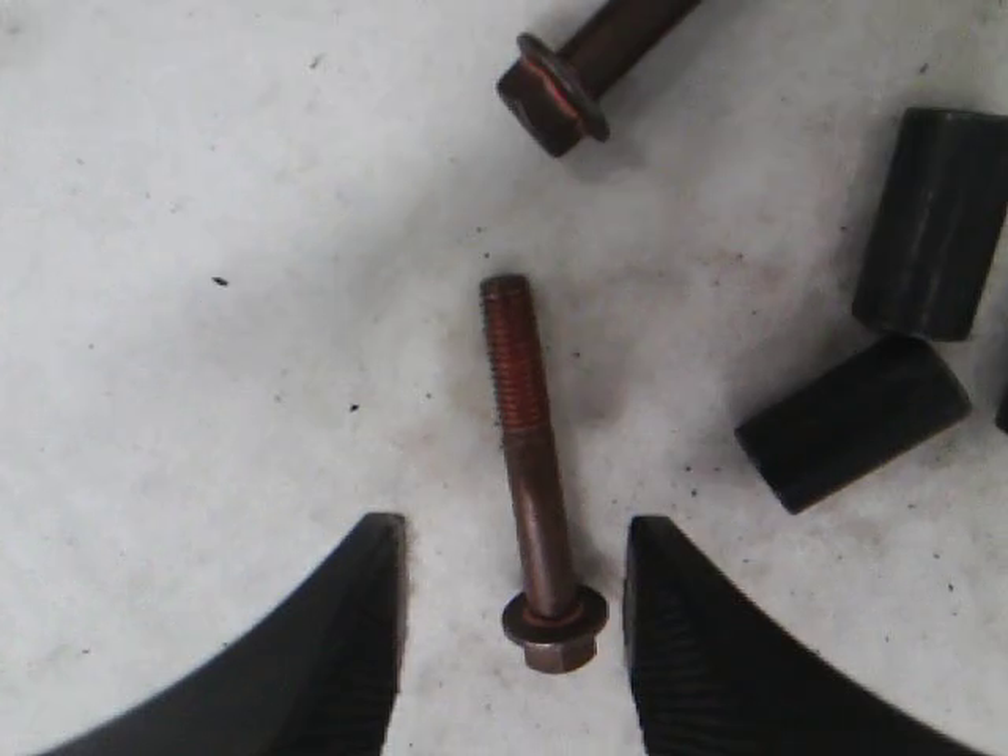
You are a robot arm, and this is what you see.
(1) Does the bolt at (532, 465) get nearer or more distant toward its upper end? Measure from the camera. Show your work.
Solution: Ends: upper (503, 275); lower (563, 672)
Axis, lower to upper (right, down, forward): (-0.15, -0.95, -0.28)
Result: nearer
